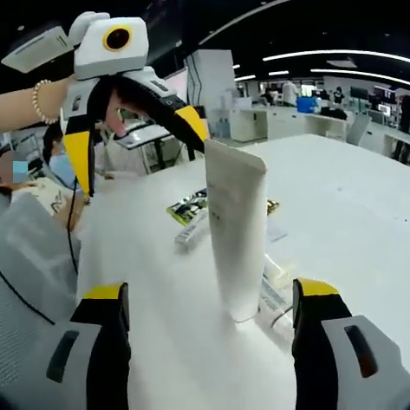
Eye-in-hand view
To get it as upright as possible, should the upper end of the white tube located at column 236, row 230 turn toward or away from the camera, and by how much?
turn it 7 degrees toward the camera
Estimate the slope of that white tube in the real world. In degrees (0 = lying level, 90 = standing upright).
83 degrees
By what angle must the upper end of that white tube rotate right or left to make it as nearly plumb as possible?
turn it 1 degree right
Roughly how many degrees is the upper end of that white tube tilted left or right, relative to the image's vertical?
5 degrees left
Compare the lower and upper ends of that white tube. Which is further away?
lower
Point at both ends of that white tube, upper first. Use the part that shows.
column 227, row 138 and column 241, row 322
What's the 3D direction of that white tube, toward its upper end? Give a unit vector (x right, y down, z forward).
(-0.15, -0.89, -0.42)
